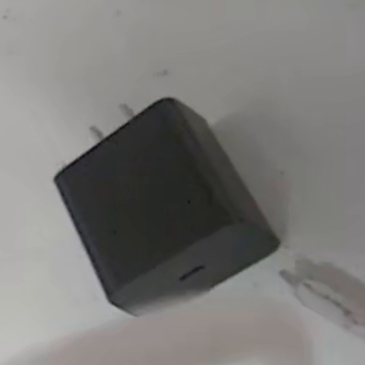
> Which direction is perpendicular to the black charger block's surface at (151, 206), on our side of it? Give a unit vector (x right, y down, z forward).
x=-0.46, y=-0.34, z=-0.82
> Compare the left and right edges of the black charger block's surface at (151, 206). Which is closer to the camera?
right
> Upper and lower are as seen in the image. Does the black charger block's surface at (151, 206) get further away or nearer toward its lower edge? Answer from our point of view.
nearer
